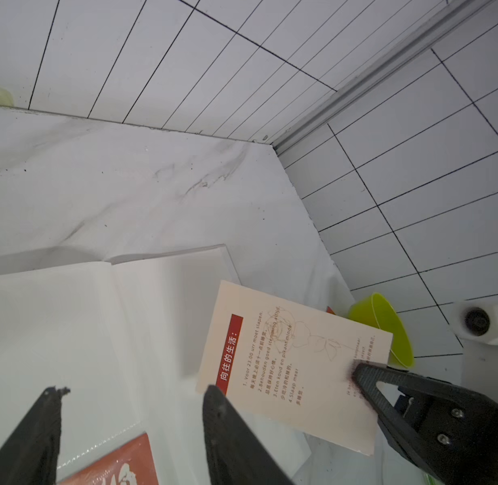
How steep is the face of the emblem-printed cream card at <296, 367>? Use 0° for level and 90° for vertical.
37 deg
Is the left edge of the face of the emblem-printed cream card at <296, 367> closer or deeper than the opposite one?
closer
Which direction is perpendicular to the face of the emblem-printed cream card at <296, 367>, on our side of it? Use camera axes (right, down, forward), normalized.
x=0.39, y=-0.15, z=-0.91
